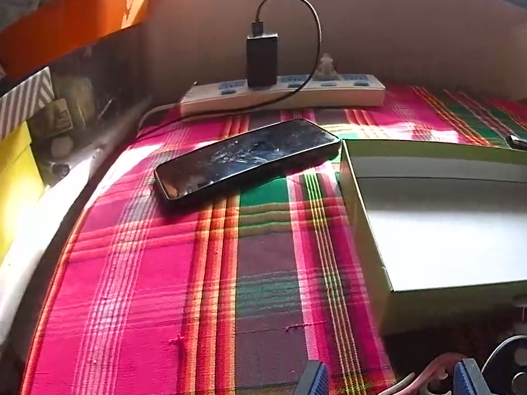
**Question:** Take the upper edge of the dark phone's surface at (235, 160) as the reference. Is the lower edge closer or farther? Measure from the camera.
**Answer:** Closer

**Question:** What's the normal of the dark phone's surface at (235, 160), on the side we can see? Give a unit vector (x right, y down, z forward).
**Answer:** x=-0.11, y=-0.82, z=-0.56

